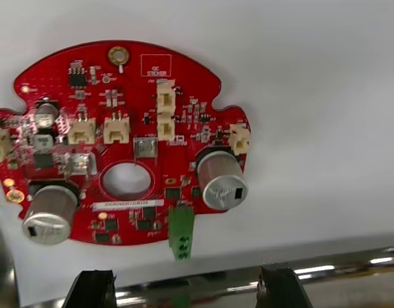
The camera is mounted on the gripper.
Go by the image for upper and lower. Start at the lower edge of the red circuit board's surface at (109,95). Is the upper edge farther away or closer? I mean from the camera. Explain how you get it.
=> Normal (right, down, forward): x=0.15, y=0.57, z=-0.81
Result: closer
